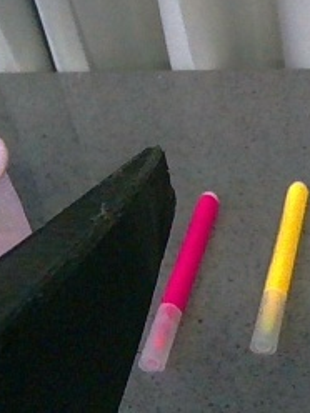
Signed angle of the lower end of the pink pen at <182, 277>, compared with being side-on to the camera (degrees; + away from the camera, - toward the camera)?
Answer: -36
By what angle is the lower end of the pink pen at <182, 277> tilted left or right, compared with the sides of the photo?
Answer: 19 degrees left
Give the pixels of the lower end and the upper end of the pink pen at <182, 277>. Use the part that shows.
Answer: <149, 372> and <211, 192>
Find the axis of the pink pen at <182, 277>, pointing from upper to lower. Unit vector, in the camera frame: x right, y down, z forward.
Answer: x=-0.29, y=0.72, z=-0.64
